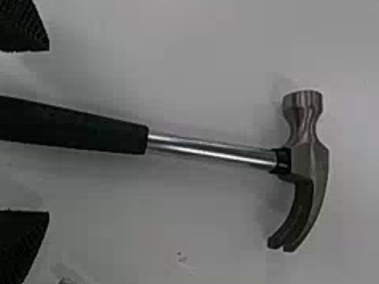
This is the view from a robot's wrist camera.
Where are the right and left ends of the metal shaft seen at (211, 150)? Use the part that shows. (278, 160) and (148, 140)
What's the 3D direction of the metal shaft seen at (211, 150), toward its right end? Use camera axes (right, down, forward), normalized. x=0.96, y=0.15, z=0.23
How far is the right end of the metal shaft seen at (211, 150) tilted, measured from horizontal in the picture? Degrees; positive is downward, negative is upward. 9
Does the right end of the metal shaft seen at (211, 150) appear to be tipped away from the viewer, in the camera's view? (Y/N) Y
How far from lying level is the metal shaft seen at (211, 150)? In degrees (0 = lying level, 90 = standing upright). 4°
